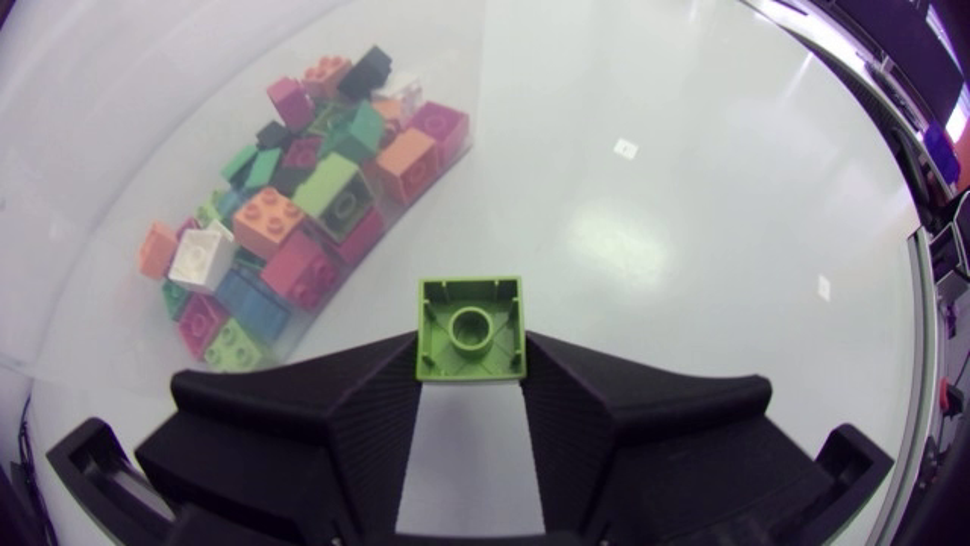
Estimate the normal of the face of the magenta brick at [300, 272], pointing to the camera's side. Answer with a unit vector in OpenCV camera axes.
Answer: [0.84, 0.51, -0.17]
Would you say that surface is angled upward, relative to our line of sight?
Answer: Nope
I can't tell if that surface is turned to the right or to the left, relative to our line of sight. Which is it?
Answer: To the right
